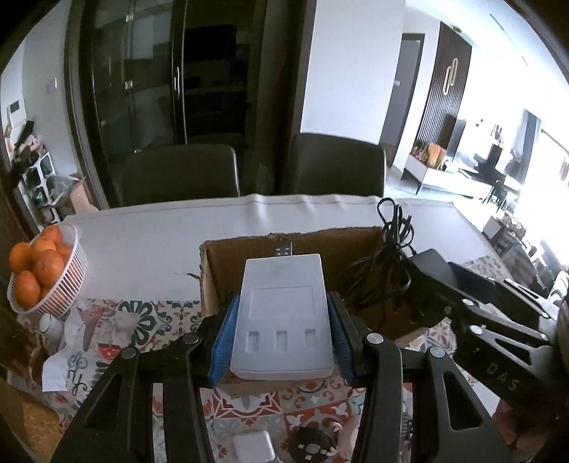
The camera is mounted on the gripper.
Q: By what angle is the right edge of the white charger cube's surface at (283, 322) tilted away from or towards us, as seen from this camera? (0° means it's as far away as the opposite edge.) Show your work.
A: Normal (right, down, forward): [-0.05, -0.74, -0.67]
Result: towards by 3 degrees
